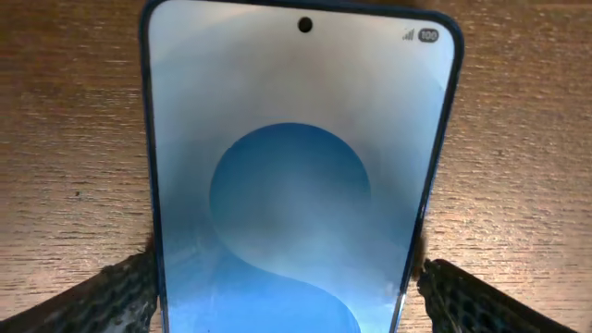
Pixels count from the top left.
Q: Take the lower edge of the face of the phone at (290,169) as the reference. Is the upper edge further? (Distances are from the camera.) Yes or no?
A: No.
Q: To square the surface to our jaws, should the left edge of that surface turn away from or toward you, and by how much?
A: Turn it away from me by 2°.
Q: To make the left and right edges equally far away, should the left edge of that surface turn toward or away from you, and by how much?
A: Turn it away from me by 1°.
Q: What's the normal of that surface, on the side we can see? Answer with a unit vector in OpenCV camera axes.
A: [0.04, 0.30, -0.95]
